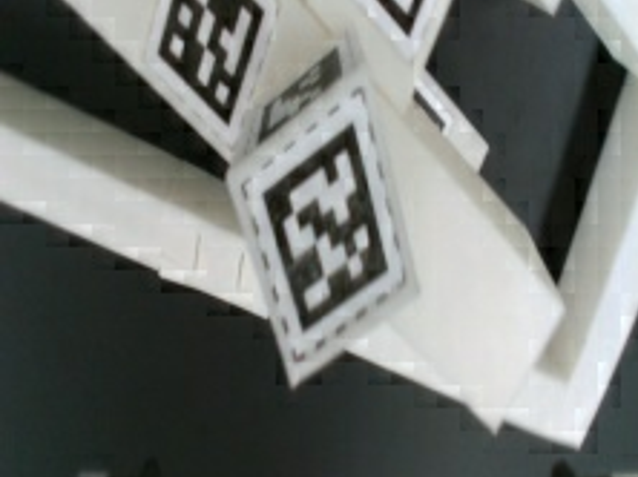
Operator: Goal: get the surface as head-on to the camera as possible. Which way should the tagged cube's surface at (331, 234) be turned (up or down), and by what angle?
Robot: Turn it up by 23 deg
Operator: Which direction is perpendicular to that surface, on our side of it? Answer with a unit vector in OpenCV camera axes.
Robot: (0.00, 0.39, -0.92)
